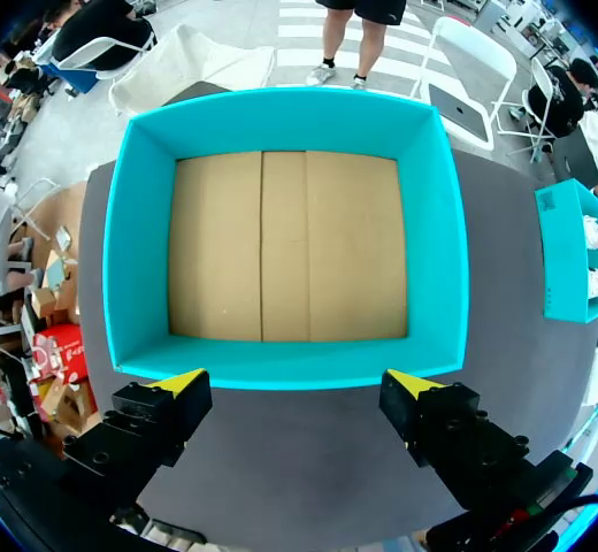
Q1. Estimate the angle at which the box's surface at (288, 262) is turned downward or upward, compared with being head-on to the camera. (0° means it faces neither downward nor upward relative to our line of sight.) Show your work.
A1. Normal (right, down, forward): x=0.02, y=-0.02, z=-1.00
Result: up by 4°

